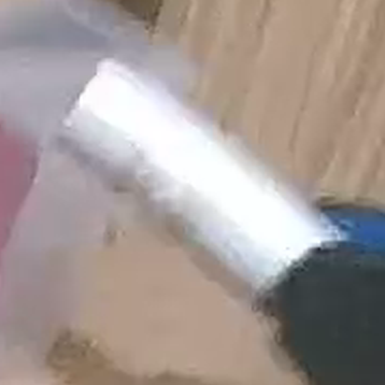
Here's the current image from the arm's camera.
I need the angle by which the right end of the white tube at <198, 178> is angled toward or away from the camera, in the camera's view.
6° toward
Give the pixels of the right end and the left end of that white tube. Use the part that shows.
<306, 274> and <84, 88>
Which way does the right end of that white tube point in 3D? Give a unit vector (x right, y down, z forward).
x=0.79, y=0.61, z=-0.09
